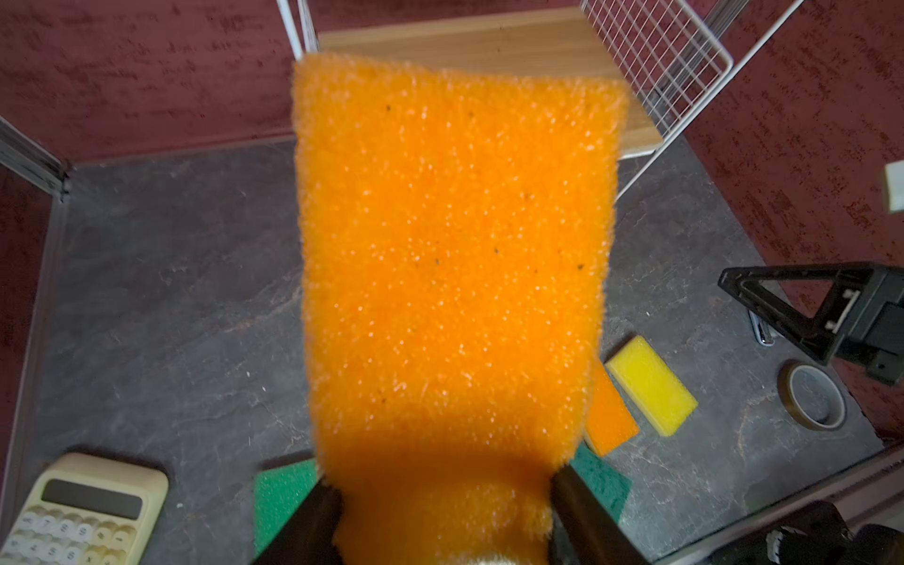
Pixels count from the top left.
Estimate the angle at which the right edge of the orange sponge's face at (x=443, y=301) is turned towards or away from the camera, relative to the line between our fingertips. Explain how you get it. Normal (right, down, forward): (0.08, 0.17, -0.98)
Line between the fingertips: (1.00, 0.00, 0.02)
Result: 3 degrees away
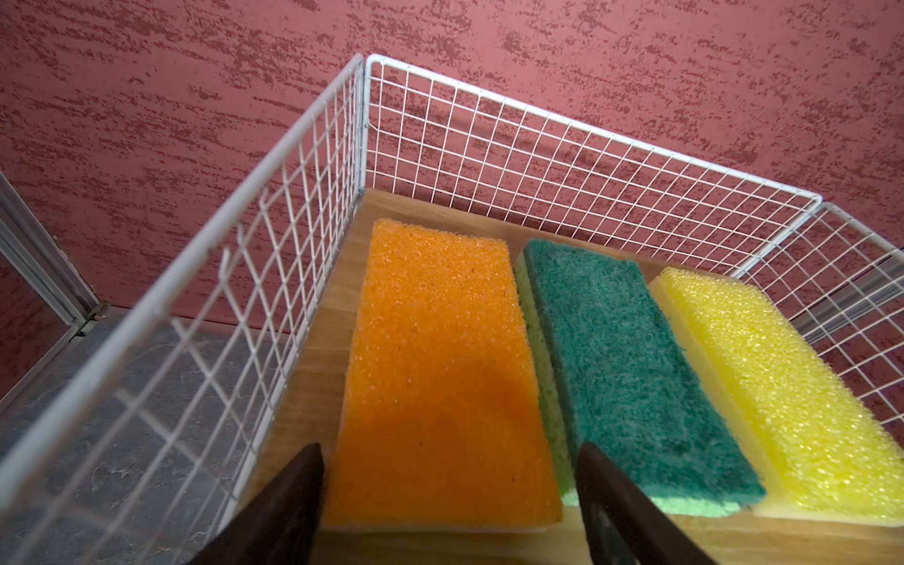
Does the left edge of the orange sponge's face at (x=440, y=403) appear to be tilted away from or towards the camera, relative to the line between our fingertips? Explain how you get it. Normal (right, down, forward): (0.26, -0.66, -0.71)
Line between the fingertips: (1.00, 0.00, 0.02)
Result: towards
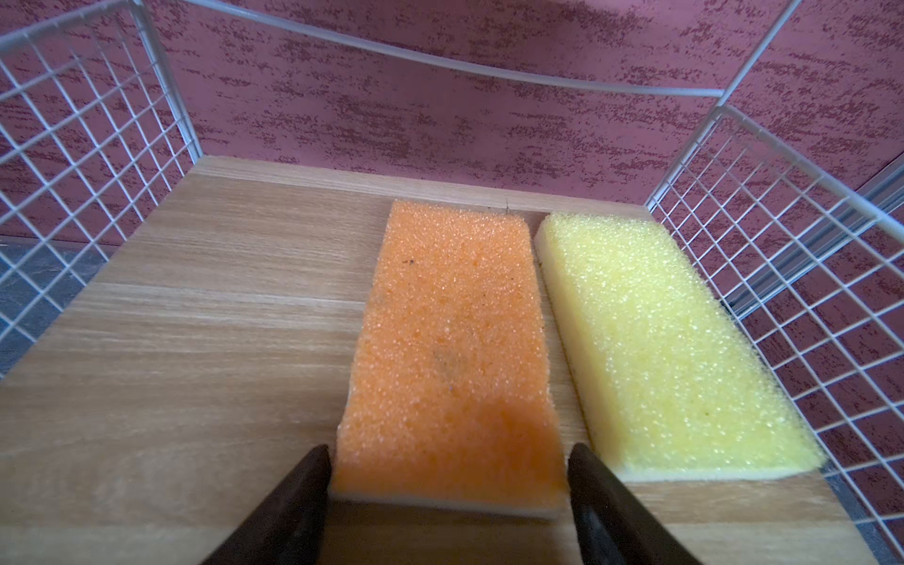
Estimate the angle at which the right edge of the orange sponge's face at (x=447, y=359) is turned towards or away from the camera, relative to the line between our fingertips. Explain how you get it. Normal (right, down, forward): (0.13, -0.65, -0.75)
Line between the fingertips: (1.00, 0.00, 0.02)
Result: 6 degrees away
